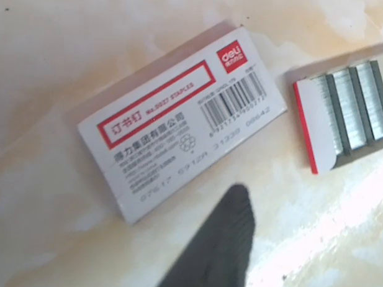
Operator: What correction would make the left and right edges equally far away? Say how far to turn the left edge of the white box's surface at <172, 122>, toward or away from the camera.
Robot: Turn it away from the camera by 3°
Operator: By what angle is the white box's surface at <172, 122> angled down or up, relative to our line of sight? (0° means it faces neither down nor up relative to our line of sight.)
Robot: Down by 3°
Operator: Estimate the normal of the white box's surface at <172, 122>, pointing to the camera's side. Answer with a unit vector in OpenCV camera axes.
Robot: [0.09, 0.10, -0.99]
